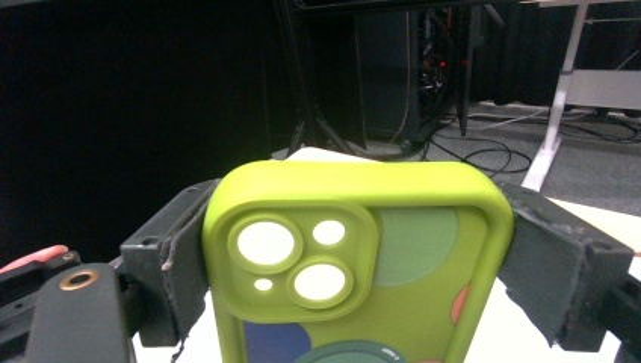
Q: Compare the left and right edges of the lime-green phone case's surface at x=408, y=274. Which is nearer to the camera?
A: left
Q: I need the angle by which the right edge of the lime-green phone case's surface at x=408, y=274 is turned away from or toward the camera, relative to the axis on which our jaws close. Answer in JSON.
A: {"direction": "away", "degrees": 4}
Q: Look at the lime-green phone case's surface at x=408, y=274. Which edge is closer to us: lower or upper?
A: upper
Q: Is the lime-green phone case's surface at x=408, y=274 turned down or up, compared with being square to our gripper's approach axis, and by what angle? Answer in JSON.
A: {"direction": "down", "degrees": 6}
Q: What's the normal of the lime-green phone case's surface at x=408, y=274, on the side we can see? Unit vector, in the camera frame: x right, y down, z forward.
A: x=0.08, y=0.40, z=-0.91
